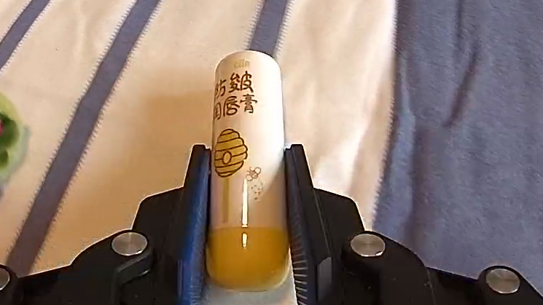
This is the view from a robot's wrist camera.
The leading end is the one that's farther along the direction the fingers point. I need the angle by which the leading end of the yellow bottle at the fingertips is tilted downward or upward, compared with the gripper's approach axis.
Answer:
up by 40 degrees
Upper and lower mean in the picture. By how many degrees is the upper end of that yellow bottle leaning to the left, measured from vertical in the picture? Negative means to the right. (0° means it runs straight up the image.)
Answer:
0
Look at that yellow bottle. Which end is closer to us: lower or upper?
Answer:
lower
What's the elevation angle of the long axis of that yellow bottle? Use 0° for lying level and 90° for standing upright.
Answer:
3 degrees
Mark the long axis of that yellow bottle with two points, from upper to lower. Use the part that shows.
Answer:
(247, 51) and (246, 290)
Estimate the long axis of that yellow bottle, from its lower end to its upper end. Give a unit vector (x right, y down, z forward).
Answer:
x=-0.02, y=-0.93, z=0.38
